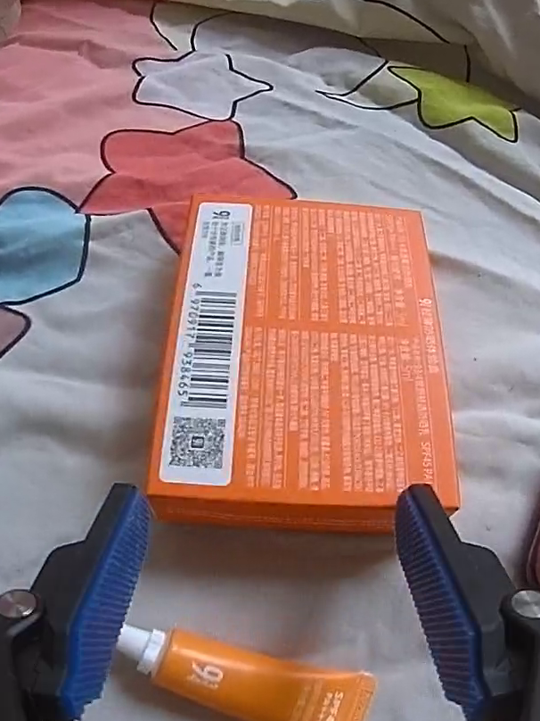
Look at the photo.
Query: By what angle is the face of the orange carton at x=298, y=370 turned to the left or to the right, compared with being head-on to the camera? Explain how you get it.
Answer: Normal (right, down, forward): (0.05, -0.50, -0.87)
Result: 6° right
